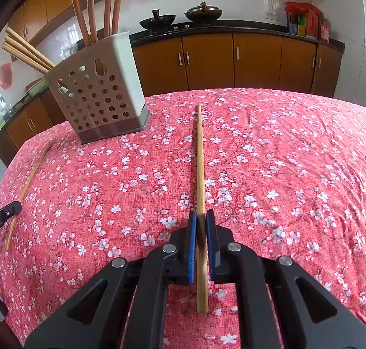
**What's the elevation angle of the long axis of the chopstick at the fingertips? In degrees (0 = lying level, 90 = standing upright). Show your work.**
Ends: upper x=199, y=103; lower x=202, y=313
Axis, lower to upper (right, down, forward): x=0.06, y=-0.77, z=0.64
Up: x=-0.17, y=-0.64, z=-0.75
Result: 0°

